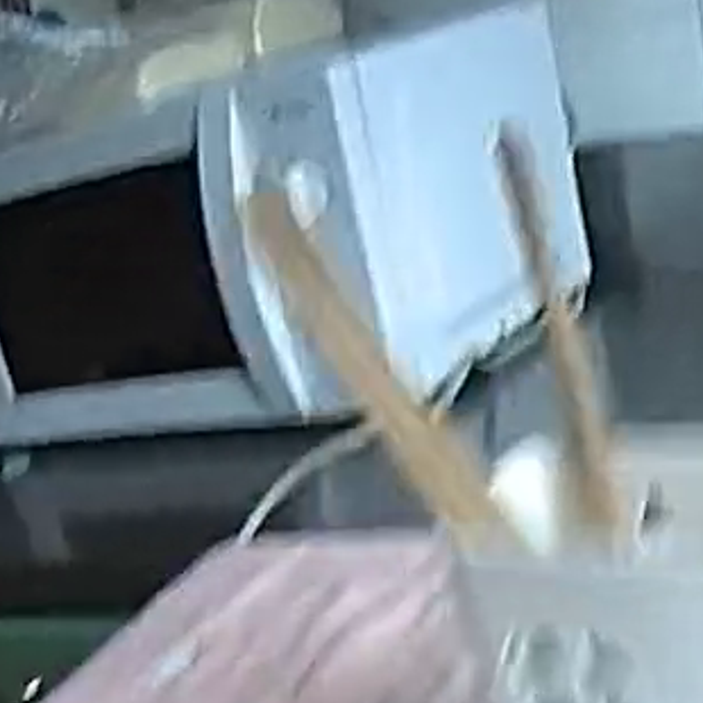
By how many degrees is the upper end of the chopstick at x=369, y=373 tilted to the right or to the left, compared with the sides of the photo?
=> 35 deg left.
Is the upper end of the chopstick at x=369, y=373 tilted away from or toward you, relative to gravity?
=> Away.
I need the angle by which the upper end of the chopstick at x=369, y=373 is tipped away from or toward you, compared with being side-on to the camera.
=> 7 deg toward.
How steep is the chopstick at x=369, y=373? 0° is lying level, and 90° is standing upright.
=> 68 deg.
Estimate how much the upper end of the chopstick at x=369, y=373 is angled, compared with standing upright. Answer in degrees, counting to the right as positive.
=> -21
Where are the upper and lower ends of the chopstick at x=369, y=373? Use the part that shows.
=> x=244, y=196 and x=496, y=550
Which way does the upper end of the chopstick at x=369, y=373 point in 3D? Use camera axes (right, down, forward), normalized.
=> (-0.58, -0.81, -0.10)
